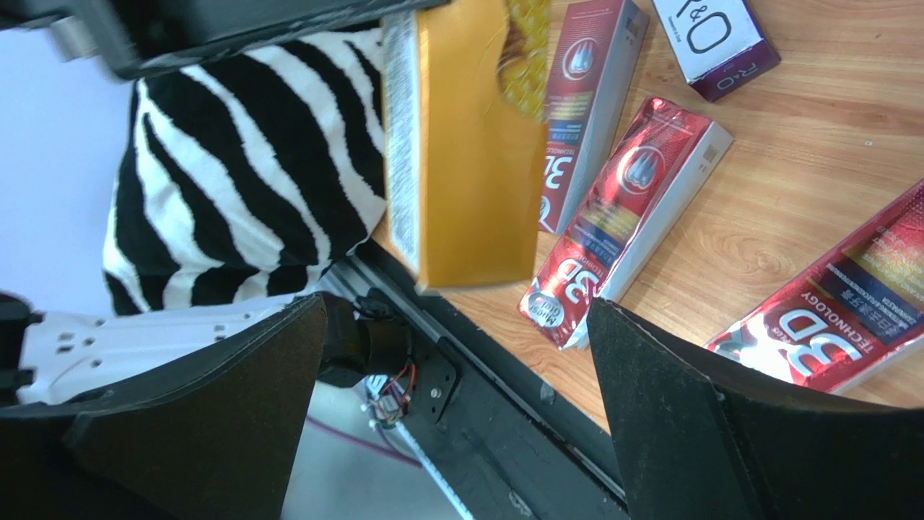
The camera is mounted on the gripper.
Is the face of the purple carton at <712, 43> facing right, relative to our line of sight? no
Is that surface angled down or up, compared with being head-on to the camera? up
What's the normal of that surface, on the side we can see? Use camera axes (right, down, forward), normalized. (-0.72, -0.12, -0.69)
